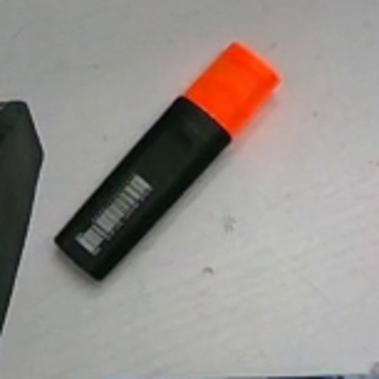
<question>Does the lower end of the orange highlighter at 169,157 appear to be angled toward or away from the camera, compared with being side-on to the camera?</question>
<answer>toward the camera</answer>
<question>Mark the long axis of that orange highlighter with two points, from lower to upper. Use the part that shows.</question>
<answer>72,261 and 261,59</answer>
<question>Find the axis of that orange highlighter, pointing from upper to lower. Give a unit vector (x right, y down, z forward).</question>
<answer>x=-0.66, y=0.72, z=-0.18</answer>
